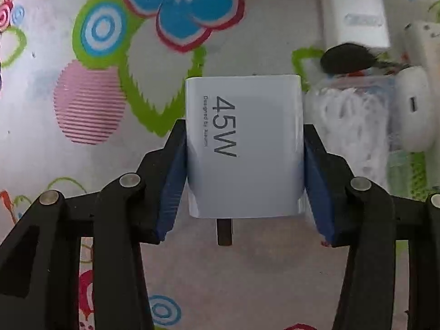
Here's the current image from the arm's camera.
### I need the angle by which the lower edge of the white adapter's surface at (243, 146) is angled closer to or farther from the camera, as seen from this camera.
3 degrees farther from the camera

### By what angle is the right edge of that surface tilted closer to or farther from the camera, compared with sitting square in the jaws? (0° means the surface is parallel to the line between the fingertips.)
2 degrees closer to the camera

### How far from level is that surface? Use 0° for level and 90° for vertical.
5 degrees

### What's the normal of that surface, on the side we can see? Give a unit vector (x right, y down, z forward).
[-0.10, 0.12, -0.99]

